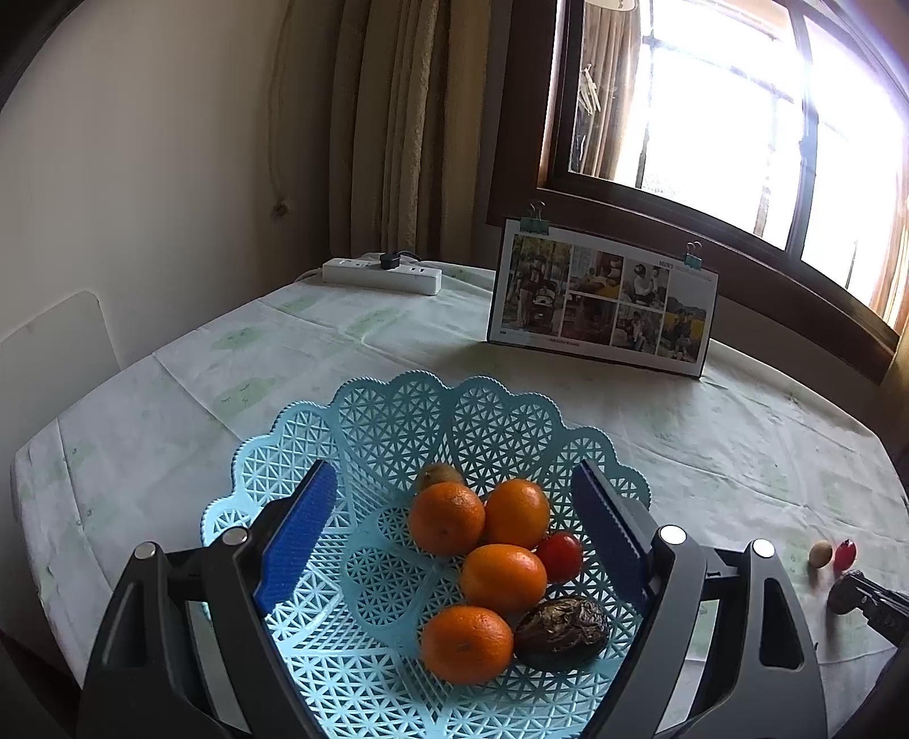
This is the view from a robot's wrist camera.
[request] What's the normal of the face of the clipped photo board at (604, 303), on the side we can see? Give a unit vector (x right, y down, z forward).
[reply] (-0.08, 0.24, -0.97)
